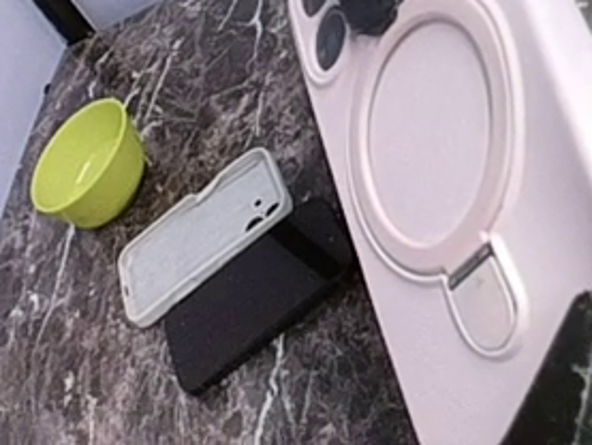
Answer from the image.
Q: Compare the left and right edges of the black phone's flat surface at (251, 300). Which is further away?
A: the left edge
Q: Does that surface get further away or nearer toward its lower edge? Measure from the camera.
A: nearer
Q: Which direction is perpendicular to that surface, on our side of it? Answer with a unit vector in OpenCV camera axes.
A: (-0.56, -0.51, -0.65)
